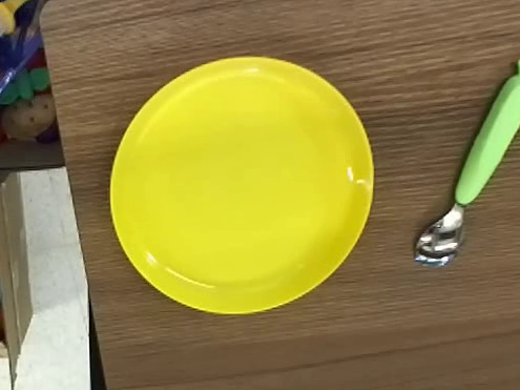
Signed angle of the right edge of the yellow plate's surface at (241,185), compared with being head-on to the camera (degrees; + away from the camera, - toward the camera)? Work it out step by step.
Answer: Normal (right, down, forward): x=0.07, y=0.23, z=-0.97
Result: 3
